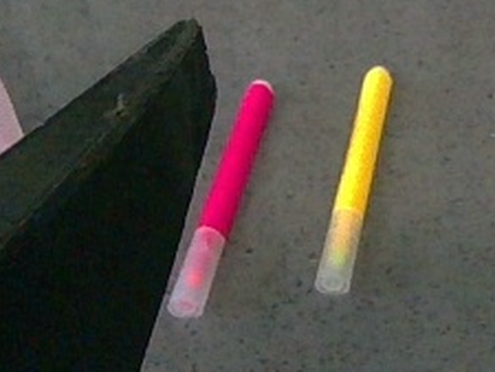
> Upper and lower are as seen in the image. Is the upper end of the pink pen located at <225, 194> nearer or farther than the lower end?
farther
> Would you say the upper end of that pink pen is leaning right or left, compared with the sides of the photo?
right
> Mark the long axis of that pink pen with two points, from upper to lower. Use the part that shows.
<265, 82> and <182, 318>
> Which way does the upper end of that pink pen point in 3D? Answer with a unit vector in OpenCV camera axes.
(0.24, -0.77, 0.59)
